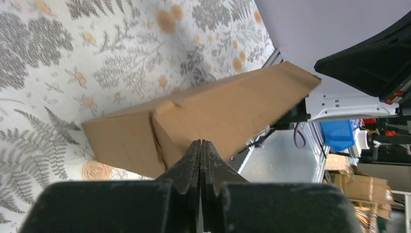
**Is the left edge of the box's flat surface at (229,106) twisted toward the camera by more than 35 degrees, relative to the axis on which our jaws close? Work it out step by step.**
Normal (right, down, forward): x=0.36, y=-0.64, z=-0.68
Line between the fingertips: x=1.00, y=0.00, z=0.00
Result: No.

